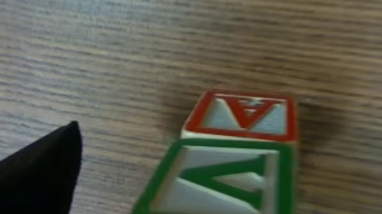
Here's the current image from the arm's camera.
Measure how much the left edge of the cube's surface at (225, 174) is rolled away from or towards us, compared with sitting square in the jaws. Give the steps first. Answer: Normal (right, down, forward): (-0.08, -0.86, -0.51)
Line between the fingertips: (0.99, 0.02, -0.13)
Result: away from us by 2 deg
